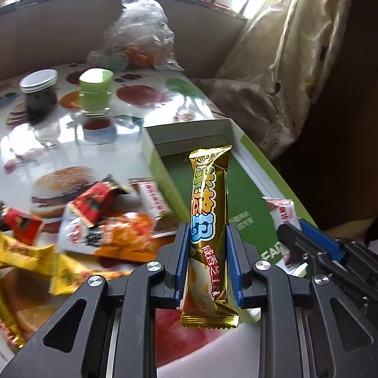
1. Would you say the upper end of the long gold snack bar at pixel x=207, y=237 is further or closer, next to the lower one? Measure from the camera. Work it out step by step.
Ends: upper x=210, y=145; lower x=204, y=328
Axis, lower to upper (right, down, forward): (0.08, -0.87, 0.49)
Result: Further
